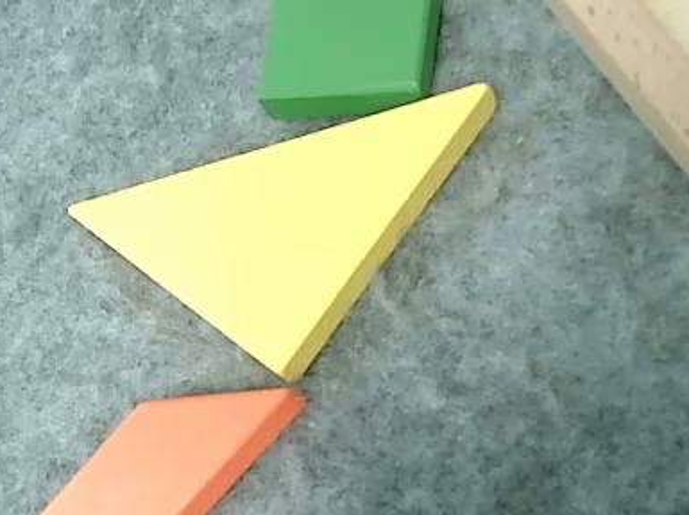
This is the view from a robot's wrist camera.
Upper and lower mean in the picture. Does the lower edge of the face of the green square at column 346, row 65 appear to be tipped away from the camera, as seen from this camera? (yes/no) no
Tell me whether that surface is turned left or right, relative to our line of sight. left
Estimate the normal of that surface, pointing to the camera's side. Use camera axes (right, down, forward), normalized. x=-0.36, y=-0.37, z=-0.86
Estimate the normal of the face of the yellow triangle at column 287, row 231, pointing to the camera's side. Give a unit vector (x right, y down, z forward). x=-0.35, y=-0.37, z=-0.86
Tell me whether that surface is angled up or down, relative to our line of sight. up
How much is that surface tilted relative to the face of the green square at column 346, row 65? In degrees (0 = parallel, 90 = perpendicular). 1 degree
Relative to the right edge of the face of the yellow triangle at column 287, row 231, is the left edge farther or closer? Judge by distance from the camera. farther
